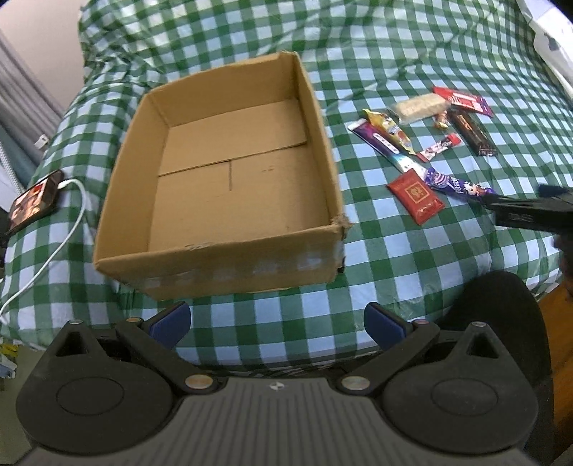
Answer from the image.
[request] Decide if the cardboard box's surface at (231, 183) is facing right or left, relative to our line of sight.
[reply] left
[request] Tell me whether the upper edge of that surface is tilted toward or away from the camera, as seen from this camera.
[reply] away
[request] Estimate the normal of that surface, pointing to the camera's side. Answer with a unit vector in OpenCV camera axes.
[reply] [-0.14, -0.41, -0.90]
